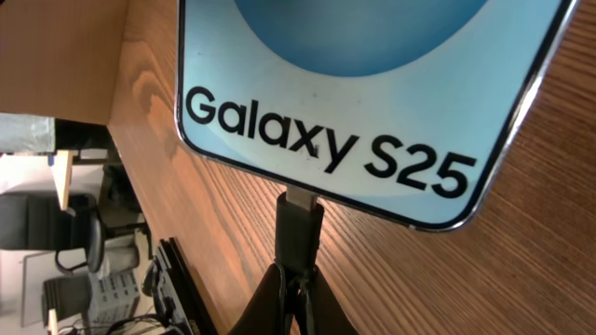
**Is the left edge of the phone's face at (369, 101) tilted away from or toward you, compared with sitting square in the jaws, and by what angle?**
22 deg away

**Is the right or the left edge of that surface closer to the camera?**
right

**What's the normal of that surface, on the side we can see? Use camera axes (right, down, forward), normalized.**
x=-0.37, y=0.27, z=-0.89

